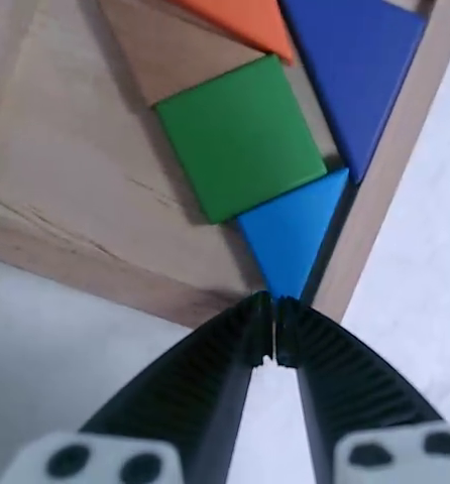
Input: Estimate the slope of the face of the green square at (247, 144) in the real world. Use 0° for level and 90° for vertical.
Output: 3°
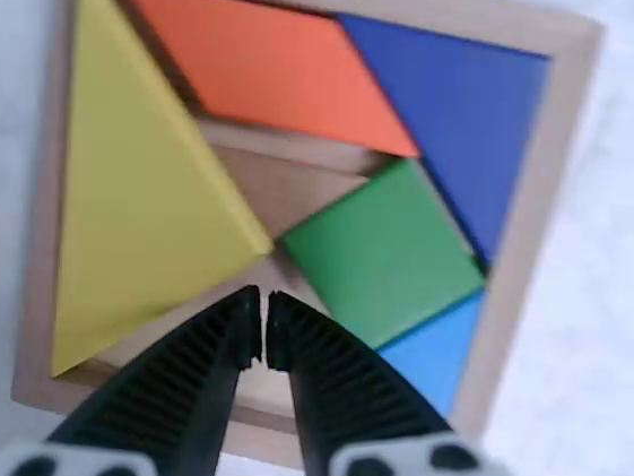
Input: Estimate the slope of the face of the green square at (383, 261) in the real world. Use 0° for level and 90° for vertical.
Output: 1°
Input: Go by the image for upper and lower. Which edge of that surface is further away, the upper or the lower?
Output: lower
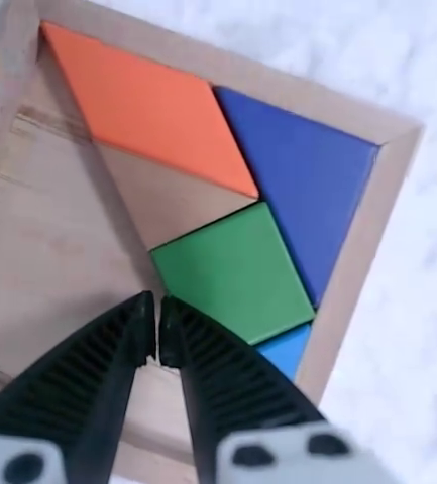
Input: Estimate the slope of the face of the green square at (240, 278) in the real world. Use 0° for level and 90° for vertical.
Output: 3°
